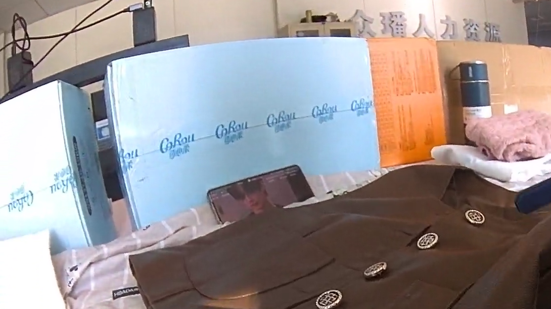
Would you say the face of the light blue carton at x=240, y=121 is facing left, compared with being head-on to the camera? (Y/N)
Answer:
N
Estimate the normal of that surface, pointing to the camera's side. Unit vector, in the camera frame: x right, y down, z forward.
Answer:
x=0.46, y=0.00, z=-0.89
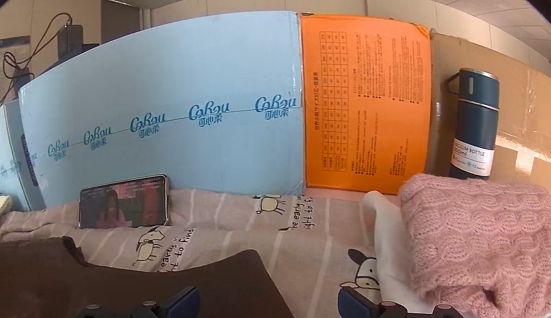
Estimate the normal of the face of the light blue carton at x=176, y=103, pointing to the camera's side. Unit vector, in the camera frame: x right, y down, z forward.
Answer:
x=0.10, y=0.25, z=-0.96
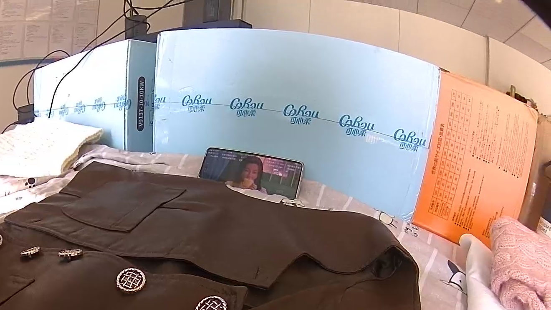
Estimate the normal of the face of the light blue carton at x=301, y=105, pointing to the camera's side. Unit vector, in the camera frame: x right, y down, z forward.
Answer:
x=-0.18, y=0.09, z=-0.98
